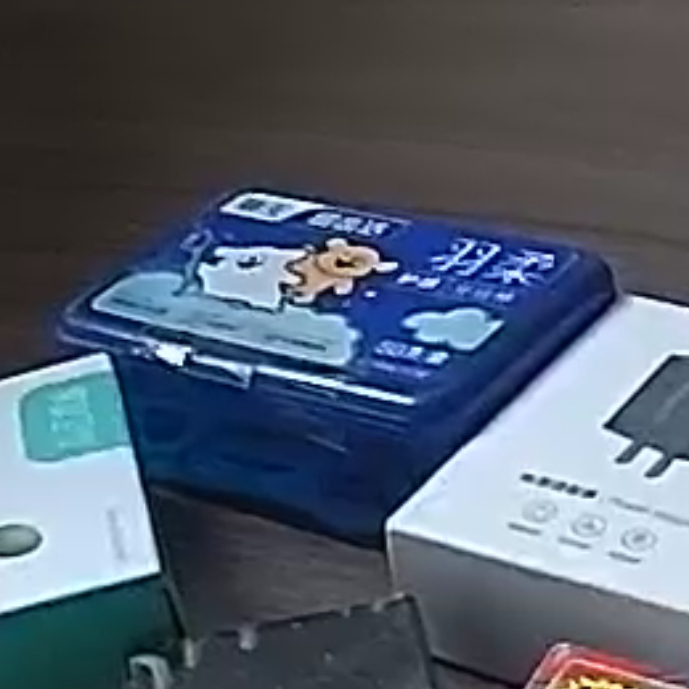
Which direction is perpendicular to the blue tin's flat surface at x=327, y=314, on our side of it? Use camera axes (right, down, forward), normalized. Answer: x=-0.17, y=-0.84, z=-0.51
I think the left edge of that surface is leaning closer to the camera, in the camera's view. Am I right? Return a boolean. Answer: false
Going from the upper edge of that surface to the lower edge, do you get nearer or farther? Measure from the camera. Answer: nearer
